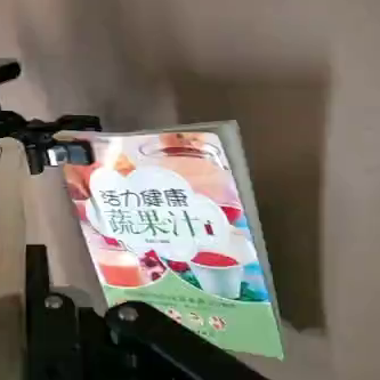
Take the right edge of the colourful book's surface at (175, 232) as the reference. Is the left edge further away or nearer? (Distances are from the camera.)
Further away.
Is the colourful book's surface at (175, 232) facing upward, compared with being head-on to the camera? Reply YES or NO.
NO
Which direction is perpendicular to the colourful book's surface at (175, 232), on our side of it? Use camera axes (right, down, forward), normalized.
[-0.38, 0.50, -0.78]
